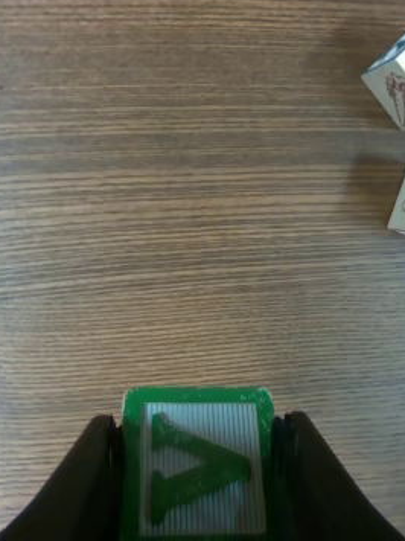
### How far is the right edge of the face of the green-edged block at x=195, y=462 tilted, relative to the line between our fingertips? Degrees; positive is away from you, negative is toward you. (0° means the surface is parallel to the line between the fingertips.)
4

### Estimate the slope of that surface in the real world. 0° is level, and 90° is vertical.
28°

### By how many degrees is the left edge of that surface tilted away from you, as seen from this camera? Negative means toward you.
-4

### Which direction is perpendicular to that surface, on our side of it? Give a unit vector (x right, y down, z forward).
(0.07, -0.34, -0.94)

